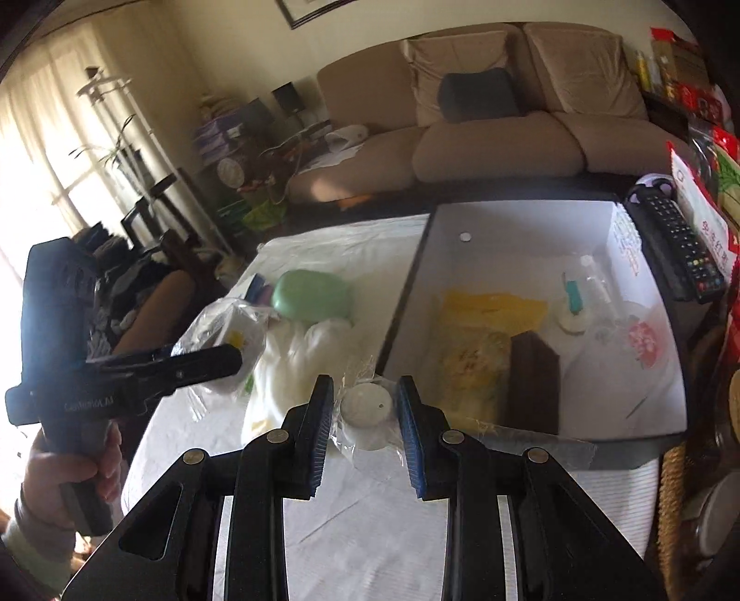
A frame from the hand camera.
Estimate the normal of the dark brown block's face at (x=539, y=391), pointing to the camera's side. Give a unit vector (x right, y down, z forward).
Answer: [0.47, -0.36, -0.81]
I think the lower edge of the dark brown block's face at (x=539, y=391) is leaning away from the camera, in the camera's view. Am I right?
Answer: no
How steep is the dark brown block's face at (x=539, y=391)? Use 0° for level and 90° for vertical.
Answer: 52 degrees
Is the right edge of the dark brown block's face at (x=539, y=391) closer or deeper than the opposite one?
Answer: deeper
